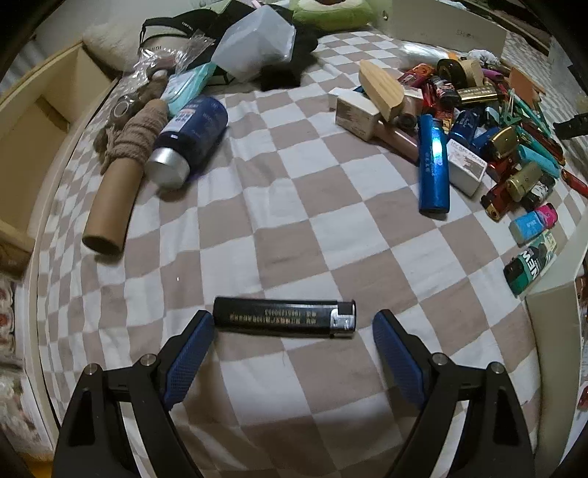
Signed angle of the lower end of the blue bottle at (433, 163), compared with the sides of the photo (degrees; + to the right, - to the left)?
3
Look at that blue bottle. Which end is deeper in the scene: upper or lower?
upper
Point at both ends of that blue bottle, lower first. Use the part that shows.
(434, 213) and (428, 114)
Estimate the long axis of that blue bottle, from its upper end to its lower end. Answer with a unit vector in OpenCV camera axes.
x=-0.18, y=0.97, z=-0.12
